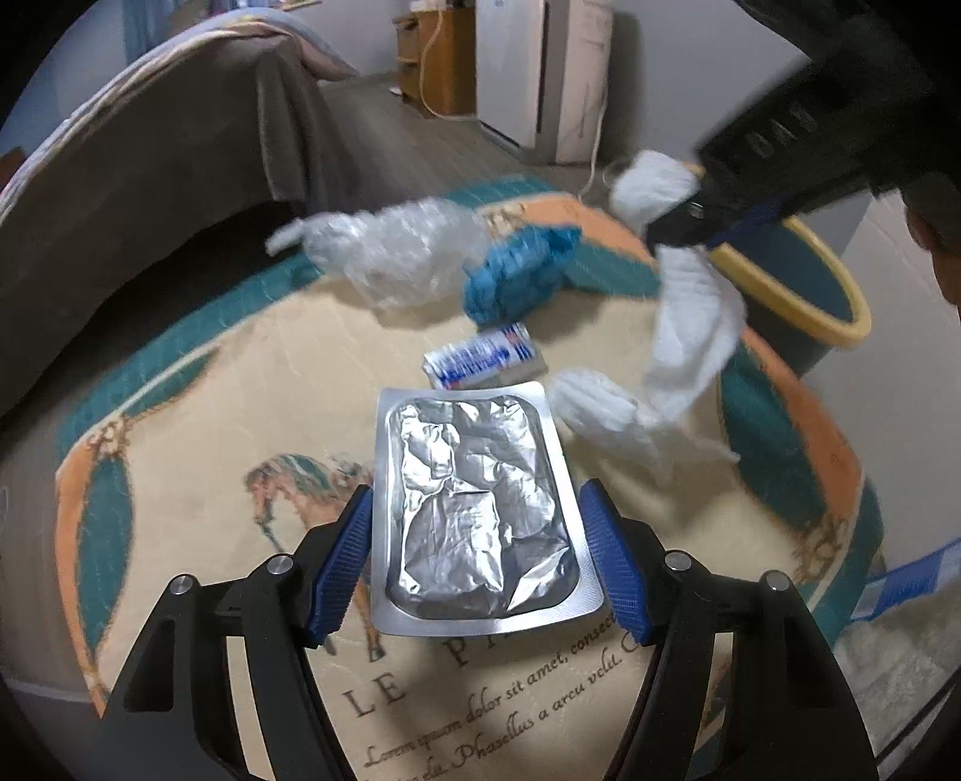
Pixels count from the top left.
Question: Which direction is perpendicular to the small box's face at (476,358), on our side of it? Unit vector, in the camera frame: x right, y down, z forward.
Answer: [-0.02, -0.50, -0.87]

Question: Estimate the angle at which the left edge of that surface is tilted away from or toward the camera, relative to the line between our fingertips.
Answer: 2 deg away from the camera.

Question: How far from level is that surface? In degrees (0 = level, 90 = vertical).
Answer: 1 deg.

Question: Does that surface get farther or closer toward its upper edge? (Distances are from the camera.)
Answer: Farther.

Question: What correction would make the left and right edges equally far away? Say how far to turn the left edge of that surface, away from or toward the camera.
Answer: Turn it 2 deg toward the camera.

